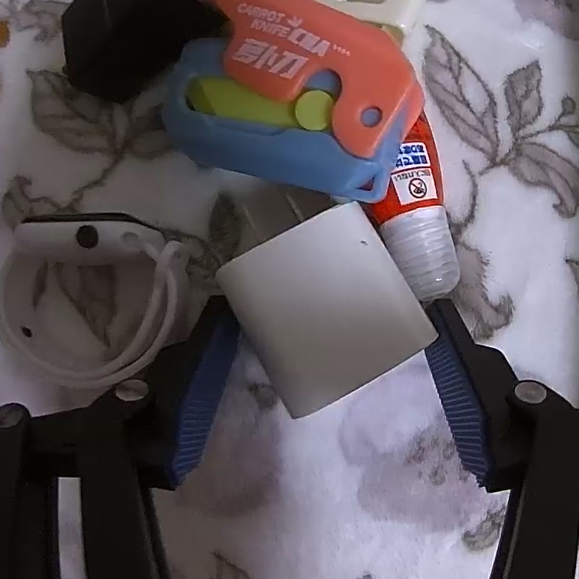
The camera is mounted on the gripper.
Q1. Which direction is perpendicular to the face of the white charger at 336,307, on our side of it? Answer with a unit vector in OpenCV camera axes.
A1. (0.00, -0.13, -0.99)

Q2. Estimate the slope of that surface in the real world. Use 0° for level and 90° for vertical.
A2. 2°

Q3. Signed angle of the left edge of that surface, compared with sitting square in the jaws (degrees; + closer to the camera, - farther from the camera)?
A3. 4

